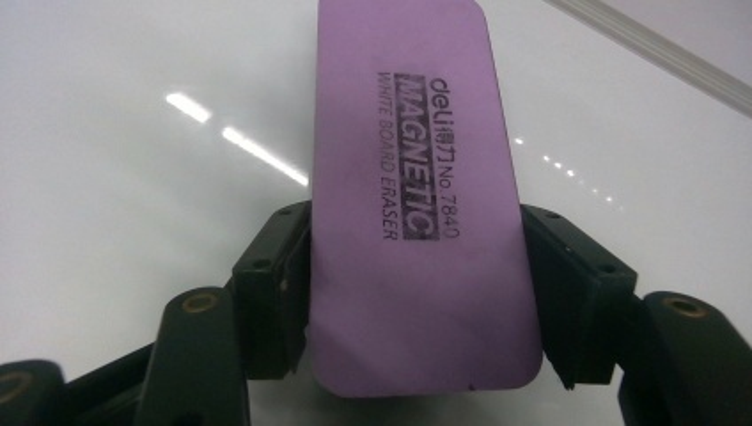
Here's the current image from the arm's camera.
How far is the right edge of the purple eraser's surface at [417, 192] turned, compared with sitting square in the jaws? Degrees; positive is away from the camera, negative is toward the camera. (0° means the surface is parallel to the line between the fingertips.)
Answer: 6
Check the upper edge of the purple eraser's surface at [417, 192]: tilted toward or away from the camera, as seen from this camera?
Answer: Away
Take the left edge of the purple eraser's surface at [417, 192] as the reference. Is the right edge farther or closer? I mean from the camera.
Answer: Farther
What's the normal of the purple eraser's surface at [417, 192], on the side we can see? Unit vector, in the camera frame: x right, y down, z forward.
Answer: [0.11, -0.29, -0.95]
